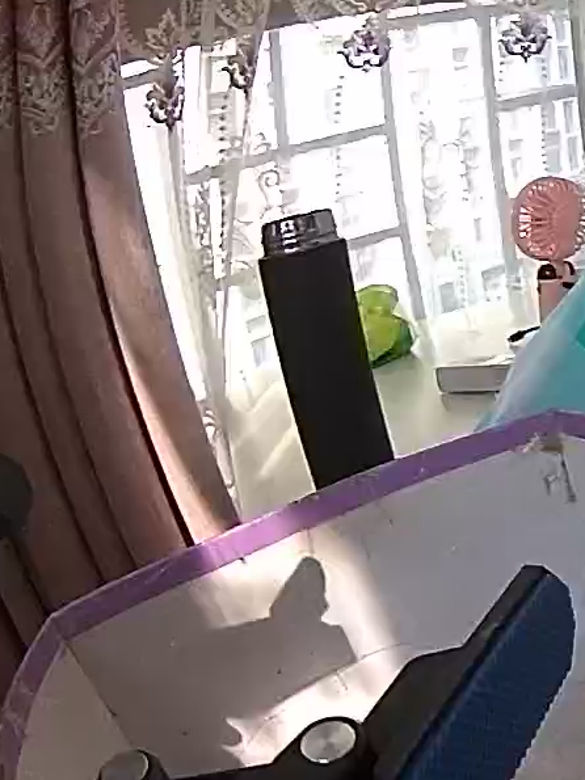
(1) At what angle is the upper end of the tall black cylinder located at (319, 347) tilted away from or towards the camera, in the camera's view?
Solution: 12 deg towards.
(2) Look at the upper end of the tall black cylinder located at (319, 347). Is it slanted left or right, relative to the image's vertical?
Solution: Left.
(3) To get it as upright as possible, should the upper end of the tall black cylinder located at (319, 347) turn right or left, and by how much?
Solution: Turn it 2 deg left.
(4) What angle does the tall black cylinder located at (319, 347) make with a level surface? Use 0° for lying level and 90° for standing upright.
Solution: 88 deg.
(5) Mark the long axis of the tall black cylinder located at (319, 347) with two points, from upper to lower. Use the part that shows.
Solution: (294, 214) and (355, 477)
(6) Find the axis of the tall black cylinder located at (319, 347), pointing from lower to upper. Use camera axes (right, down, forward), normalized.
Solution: x=-0.27, y=-0.93, z=-0.24
